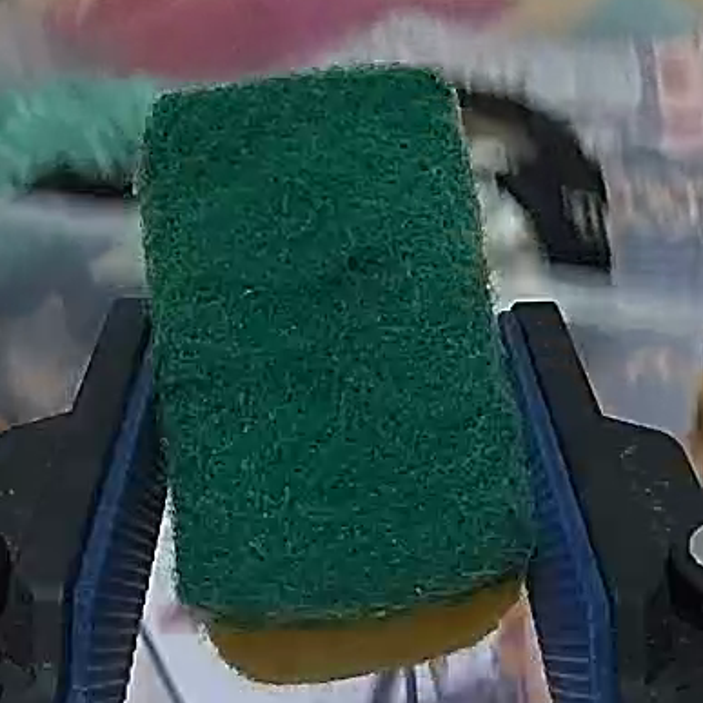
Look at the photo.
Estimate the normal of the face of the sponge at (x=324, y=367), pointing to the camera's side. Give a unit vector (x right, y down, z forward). x=0.02, y=-0.30, z=-0.95
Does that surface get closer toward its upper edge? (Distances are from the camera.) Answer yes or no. no
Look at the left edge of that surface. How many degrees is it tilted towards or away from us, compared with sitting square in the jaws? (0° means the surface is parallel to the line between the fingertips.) 0 degrees
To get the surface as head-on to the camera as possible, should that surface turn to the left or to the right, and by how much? 0 degrees
